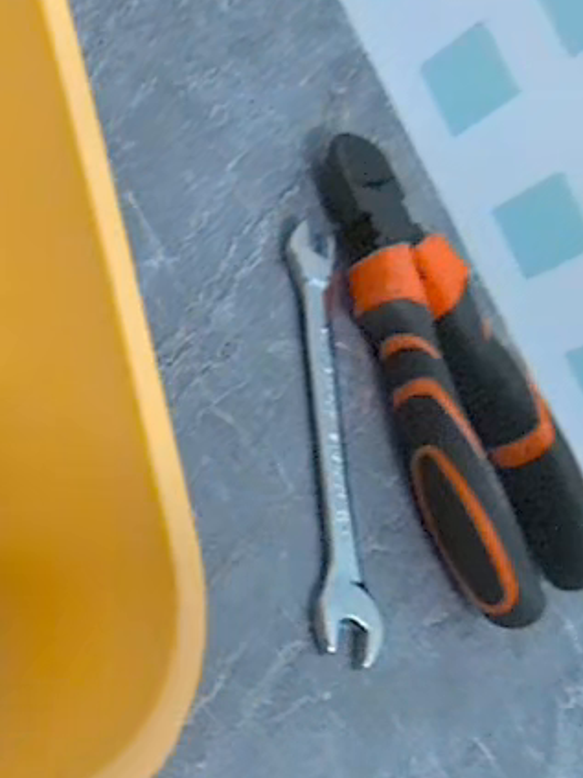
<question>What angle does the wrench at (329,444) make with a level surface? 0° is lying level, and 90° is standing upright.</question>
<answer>0°</answer>
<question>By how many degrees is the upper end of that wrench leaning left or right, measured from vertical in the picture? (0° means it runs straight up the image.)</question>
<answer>6° left</answer>
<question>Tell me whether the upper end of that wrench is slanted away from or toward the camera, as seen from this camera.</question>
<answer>away</answer>
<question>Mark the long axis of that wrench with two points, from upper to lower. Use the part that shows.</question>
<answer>(305,214) and (352,668)</answer>
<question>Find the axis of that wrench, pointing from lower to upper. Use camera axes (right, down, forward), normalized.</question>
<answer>[-0.12, -0.92, 0.36]</answer>
